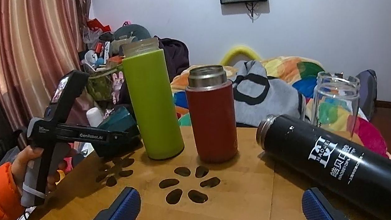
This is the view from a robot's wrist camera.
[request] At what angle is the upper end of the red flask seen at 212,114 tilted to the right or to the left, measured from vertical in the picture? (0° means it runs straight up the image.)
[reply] 7 deg to the left.
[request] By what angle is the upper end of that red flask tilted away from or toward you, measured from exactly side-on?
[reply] 22 deg toward me.
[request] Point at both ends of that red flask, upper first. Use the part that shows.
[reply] 206,65 and 218,163
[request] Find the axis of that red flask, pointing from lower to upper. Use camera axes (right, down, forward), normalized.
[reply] (-0.15, -0.93, -0.32)
